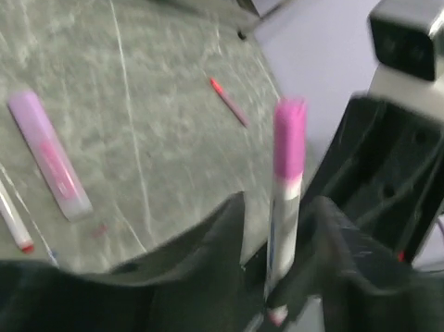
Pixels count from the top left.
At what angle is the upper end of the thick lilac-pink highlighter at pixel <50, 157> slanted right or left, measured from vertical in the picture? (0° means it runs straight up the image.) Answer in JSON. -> {"direction": "left", "degrees": 27}
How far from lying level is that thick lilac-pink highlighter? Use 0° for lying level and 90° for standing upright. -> 0°.
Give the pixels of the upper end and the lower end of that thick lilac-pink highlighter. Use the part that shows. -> <17, 92> and <81, 216>
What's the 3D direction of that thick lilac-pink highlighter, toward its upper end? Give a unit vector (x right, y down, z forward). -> x=-0.43, y=-0.90, z=0.01
